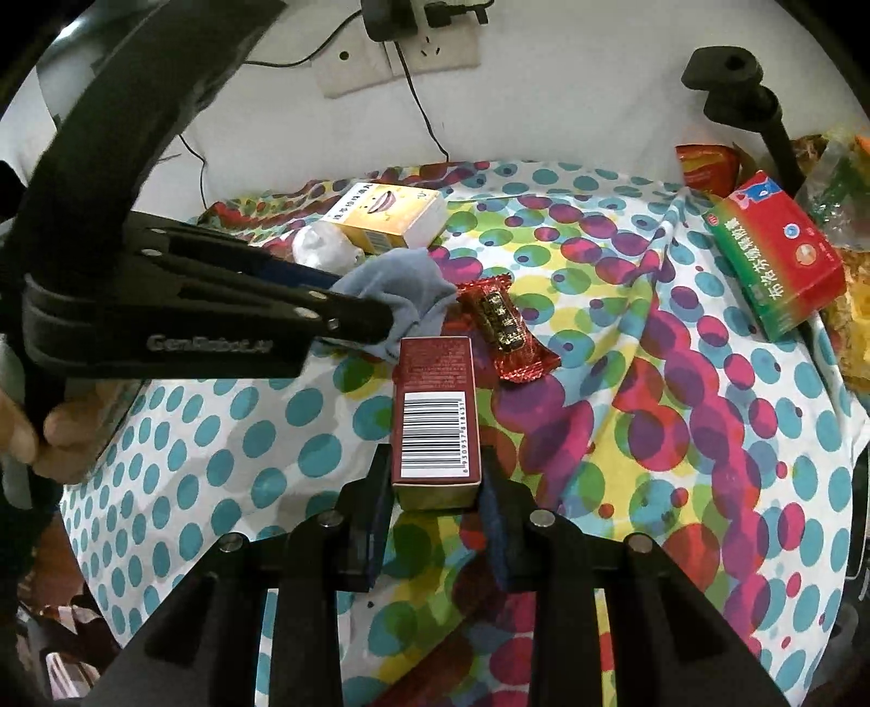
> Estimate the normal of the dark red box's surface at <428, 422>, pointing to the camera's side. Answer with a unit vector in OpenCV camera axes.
(-0.03, -0.61, -0.79)
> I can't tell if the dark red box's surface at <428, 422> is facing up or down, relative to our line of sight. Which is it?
Up.
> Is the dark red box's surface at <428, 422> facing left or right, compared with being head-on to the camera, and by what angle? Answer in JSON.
{"direction": "left", "degrees": 3}
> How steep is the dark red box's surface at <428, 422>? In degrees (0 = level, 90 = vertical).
11°.
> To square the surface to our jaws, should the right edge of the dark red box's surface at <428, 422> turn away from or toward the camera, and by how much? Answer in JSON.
{"turn": "away", "degrees": 2}
